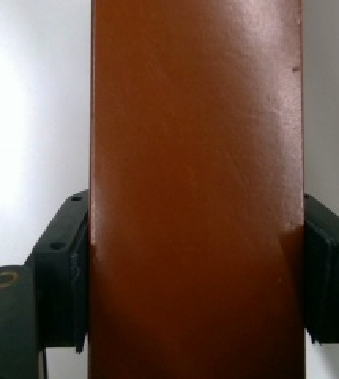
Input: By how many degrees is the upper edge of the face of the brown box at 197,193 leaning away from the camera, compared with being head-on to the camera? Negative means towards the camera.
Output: 3
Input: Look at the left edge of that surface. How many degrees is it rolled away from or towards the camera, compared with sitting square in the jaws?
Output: towards by 1 degree
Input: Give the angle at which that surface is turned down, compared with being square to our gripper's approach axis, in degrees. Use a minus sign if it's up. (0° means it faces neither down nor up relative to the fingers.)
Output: -22
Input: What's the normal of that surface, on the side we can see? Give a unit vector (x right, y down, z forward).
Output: x=0.05, y=-0.07, z=-1.00
